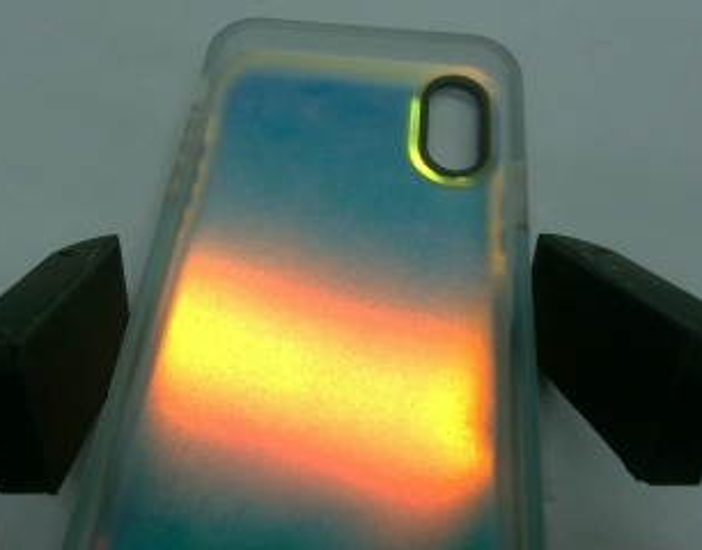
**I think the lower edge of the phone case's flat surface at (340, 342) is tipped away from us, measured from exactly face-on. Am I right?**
No

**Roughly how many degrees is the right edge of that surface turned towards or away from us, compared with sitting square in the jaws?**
1° towards

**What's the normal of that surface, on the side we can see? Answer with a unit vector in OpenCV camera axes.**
(0.10, -0.40, -0.91)

